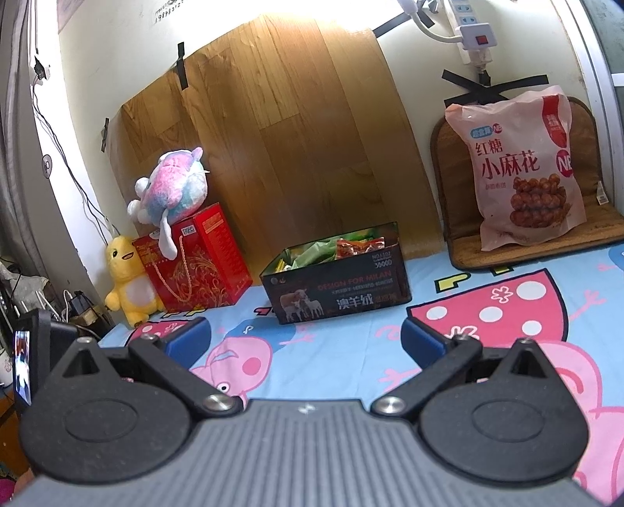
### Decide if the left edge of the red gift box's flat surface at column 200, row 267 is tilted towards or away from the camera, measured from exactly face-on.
away from the camera

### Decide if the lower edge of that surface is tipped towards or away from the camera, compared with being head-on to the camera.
away from the camera

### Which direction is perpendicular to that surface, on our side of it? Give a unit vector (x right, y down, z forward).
(-0.20, 0.40, -0.90)

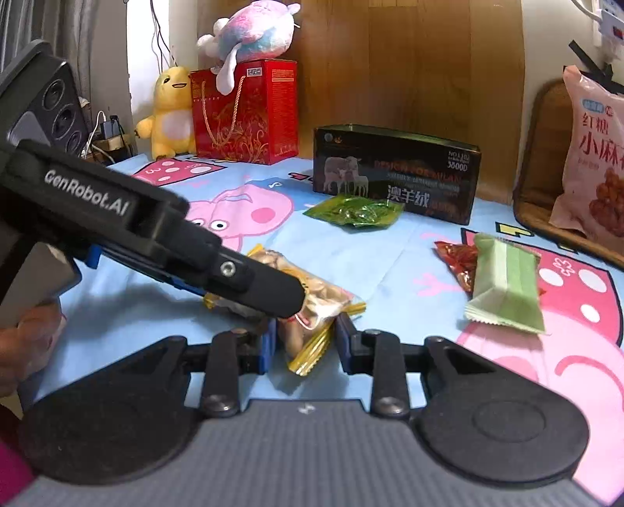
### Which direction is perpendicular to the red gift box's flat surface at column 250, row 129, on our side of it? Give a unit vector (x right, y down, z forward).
(-0.47, 0.47, -0.75)

